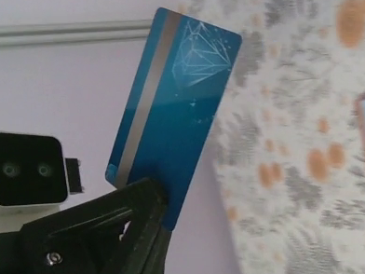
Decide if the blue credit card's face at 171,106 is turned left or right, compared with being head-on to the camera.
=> left
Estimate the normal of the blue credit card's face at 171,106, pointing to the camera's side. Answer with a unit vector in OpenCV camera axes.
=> (-0.52, 0.03, -0.85)
